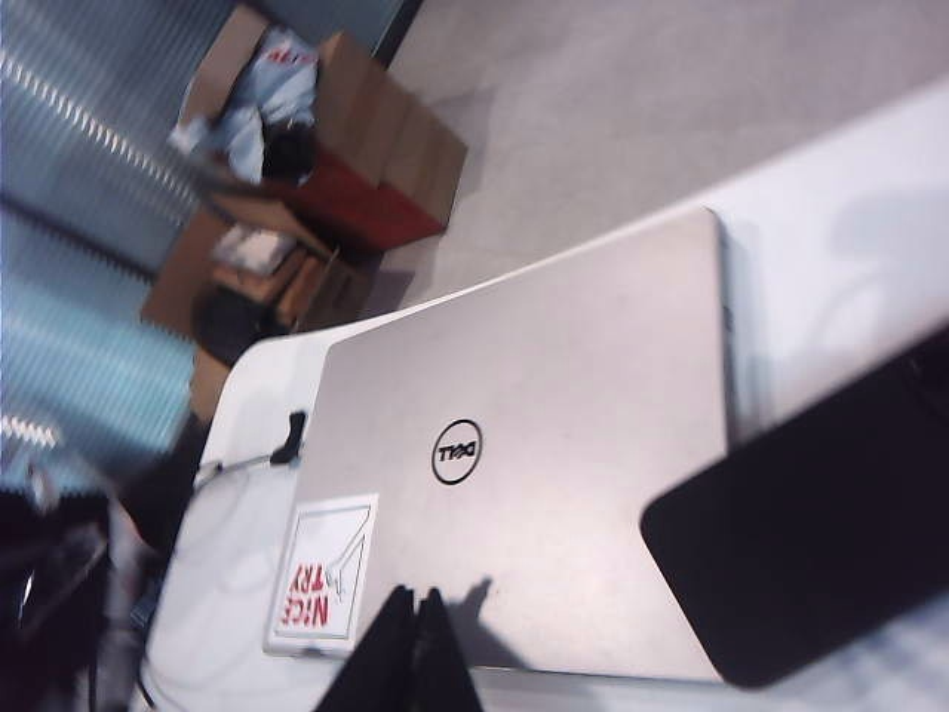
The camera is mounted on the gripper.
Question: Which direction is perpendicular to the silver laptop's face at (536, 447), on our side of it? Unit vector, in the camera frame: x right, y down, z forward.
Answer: x=-0.66, y=-0.40, z=-0.64

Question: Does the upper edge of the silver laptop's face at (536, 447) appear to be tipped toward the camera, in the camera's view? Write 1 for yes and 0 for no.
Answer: 0

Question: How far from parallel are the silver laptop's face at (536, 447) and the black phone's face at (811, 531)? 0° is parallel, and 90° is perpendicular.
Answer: 8 deg

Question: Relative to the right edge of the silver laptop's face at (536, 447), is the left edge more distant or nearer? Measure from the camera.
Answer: more distant

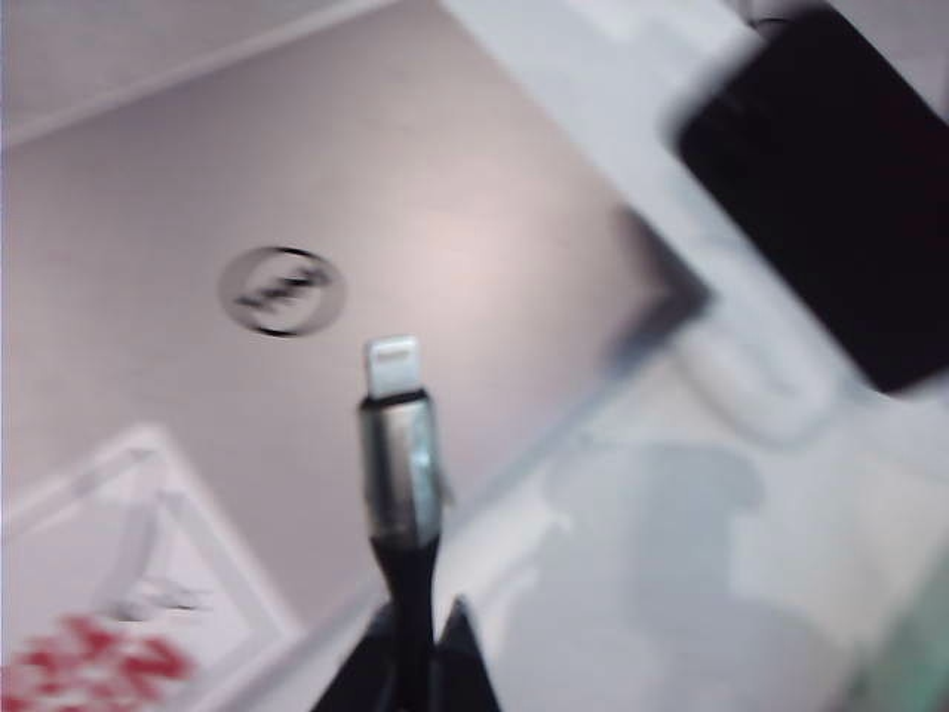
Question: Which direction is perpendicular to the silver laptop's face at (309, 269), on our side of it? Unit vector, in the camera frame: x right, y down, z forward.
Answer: x=0.23, y=-0.41, z=-0.88

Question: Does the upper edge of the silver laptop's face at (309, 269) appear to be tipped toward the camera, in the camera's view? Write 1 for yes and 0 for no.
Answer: 0

